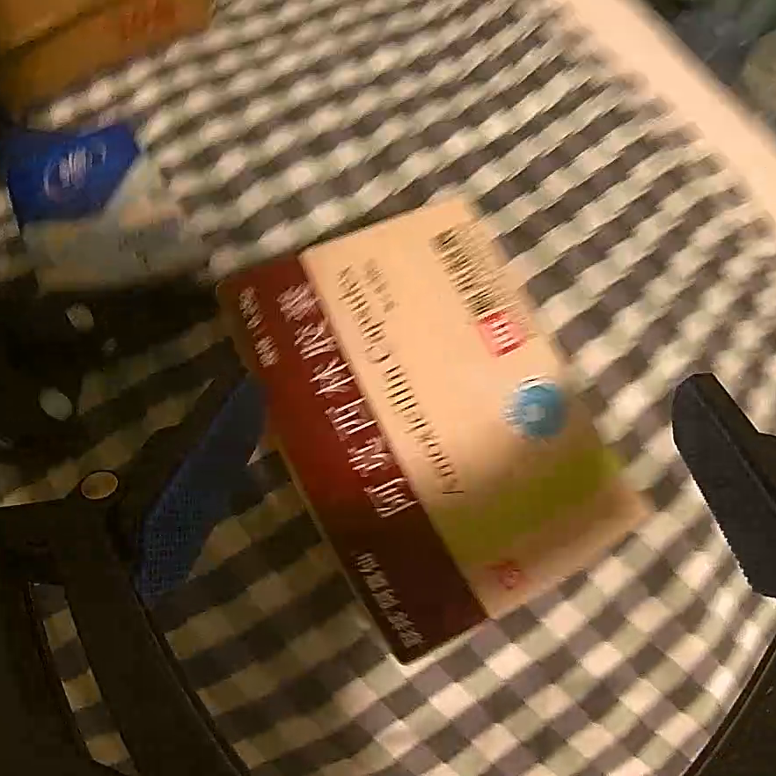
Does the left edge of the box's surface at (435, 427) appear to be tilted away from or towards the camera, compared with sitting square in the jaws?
towards
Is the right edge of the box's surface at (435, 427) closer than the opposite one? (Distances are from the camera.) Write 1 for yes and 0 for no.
0
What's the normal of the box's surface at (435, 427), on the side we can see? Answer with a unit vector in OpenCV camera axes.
[0.07, -0.20, -0.98]
